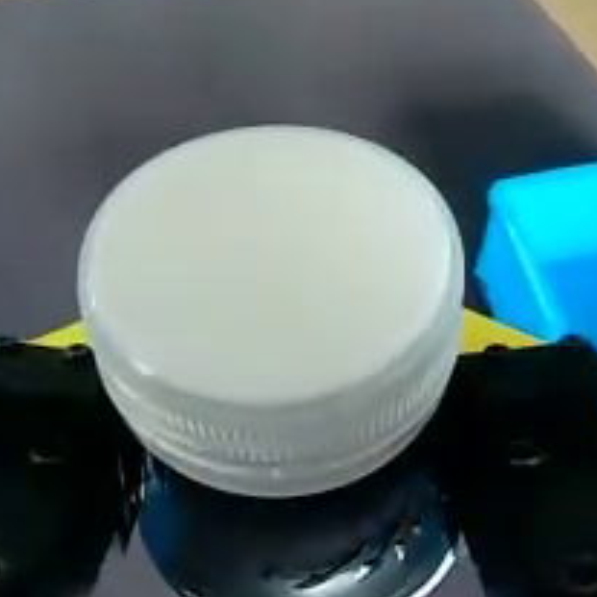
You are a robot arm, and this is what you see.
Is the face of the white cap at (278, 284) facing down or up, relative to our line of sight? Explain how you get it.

Normal (right, down, forward): (-0.02, -0.48, -0.88)
Result: up

